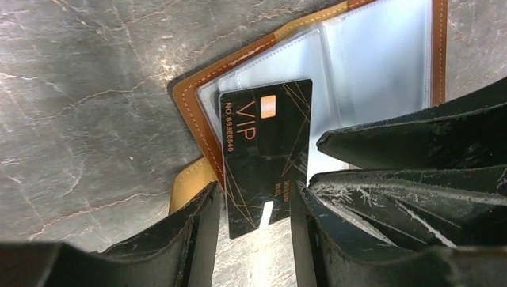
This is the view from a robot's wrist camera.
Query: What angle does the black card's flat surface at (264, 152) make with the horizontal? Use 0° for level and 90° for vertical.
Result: 2 degrees.
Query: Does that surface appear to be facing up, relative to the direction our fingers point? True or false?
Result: True.
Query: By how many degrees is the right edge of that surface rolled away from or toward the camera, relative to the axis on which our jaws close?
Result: Away from the camera by 30 degrees.
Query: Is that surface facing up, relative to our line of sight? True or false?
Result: False.
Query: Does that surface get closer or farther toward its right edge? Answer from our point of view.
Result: Farther.
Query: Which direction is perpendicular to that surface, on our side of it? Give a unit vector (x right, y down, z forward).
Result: [0.49, 0.36, -0.79]
